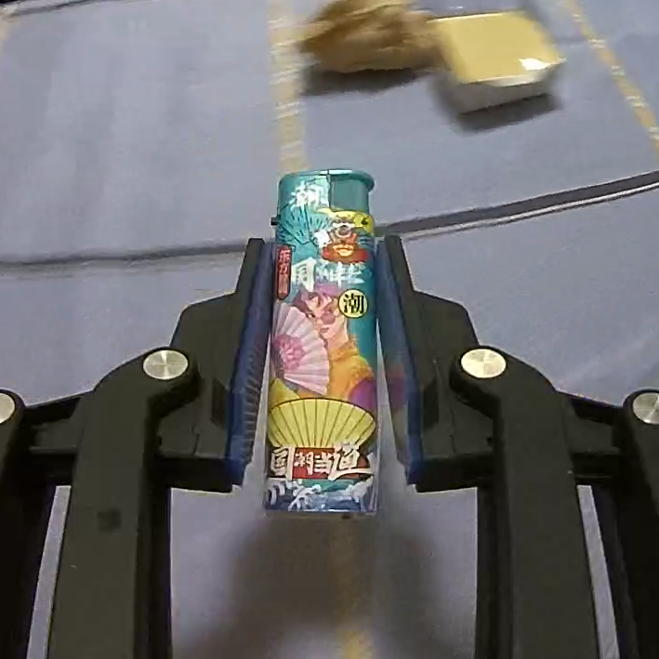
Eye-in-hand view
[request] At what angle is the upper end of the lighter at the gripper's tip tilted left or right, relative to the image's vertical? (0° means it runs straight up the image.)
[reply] 0°.
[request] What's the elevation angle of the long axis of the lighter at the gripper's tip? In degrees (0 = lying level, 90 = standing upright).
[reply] 7°.
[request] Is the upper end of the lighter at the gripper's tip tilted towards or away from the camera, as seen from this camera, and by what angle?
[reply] Away by 14°.
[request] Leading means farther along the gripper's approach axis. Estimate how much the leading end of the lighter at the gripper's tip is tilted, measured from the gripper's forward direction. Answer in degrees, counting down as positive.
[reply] -38
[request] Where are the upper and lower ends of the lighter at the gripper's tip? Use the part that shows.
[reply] (327, 169) and (325, 513)
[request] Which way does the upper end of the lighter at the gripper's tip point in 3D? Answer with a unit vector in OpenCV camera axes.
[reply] x=0.00, y=-0.97, z=0.25
